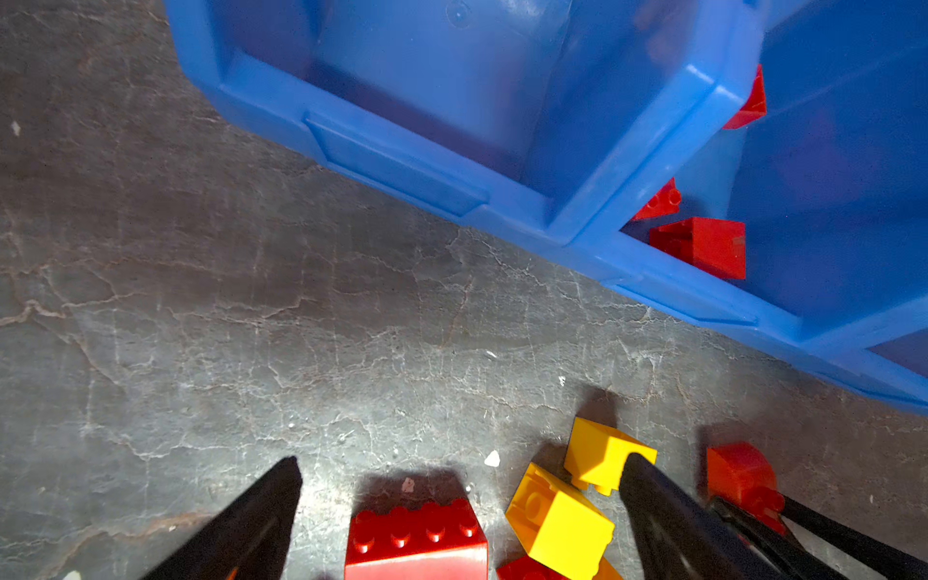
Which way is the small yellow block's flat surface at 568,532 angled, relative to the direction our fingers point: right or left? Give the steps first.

Normal (right, down, forward): (0.24, -0.05, -0.97)
Fingers: (-0.02, -0.45, 0.89)
Result: Right

